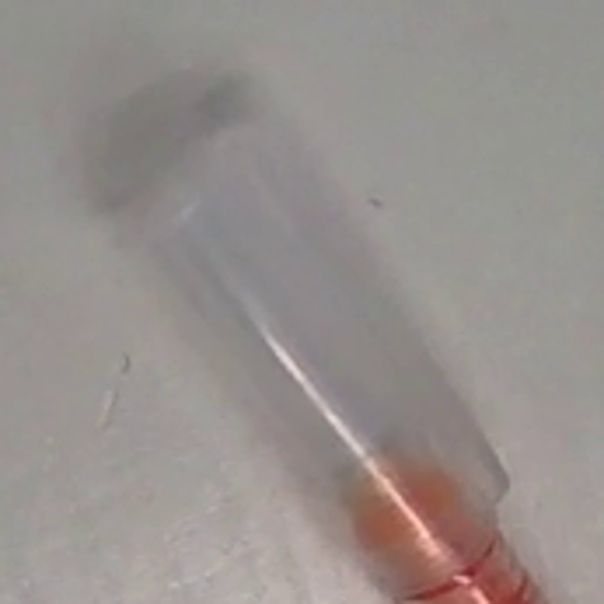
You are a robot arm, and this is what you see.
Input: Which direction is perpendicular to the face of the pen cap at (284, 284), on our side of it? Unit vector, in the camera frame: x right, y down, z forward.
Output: (0.34, 0.18, -0.92)
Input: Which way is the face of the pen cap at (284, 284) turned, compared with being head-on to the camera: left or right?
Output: right
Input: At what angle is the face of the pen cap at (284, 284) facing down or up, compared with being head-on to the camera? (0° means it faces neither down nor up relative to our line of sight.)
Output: 10° down
